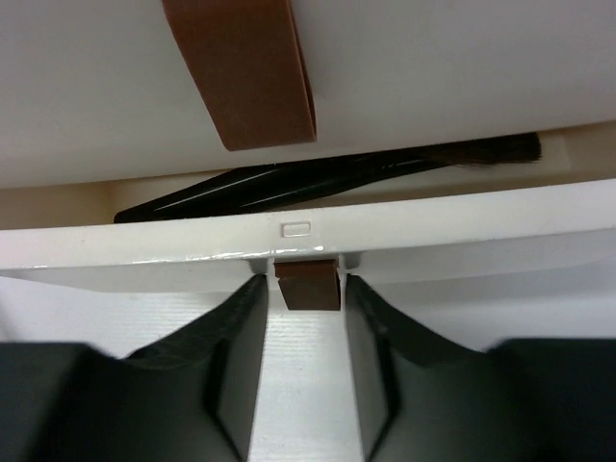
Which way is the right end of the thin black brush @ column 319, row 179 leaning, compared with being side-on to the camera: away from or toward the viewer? Toward the viewer.
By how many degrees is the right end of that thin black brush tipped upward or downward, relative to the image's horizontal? 10° upward.
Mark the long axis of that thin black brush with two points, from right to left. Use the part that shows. column 539, row 140 and column 113, row 217
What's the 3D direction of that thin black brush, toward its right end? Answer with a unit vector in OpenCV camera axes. (0.97, -0.16, -0.16)
